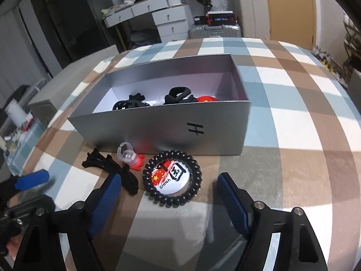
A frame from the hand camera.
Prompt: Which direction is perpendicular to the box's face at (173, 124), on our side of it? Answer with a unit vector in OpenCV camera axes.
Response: (-0.13, 0.75, -0.65)

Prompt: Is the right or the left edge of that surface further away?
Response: left

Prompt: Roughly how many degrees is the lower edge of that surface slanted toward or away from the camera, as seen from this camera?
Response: 46° away

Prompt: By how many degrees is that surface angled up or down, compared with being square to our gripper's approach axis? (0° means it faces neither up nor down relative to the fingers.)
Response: 34° down

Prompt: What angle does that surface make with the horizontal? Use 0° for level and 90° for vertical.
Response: 88°

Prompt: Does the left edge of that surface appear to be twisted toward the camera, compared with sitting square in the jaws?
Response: no

